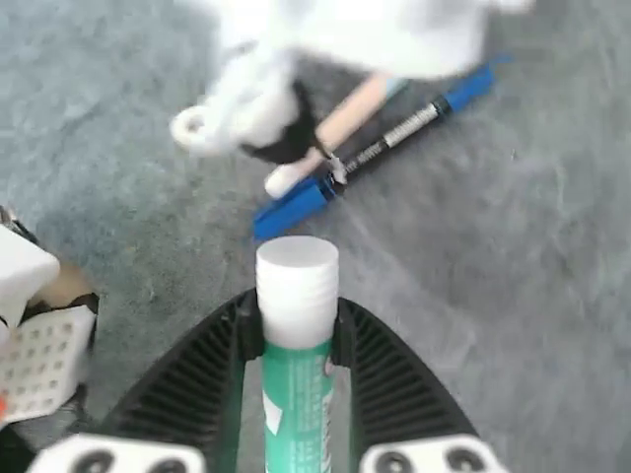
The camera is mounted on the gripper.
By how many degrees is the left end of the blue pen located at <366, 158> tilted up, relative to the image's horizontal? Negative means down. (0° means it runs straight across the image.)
-34

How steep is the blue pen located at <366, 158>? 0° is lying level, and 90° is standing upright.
1 degree

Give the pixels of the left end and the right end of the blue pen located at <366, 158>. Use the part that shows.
<253, 234> and <493, 71>

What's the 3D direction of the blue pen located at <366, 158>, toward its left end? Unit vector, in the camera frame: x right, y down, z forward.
x=-0.83, y=0.55, z=0.13

